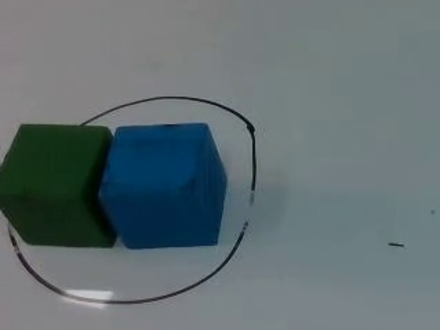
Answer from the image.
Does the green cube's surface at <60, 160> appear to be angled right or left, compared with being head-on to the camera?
Left
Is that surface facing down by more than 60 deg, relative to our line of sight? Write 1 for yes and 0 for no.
0
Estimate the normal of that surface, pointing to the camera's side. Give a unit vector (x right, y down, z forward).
x=-0.25, y=-0.63, z=-0.74
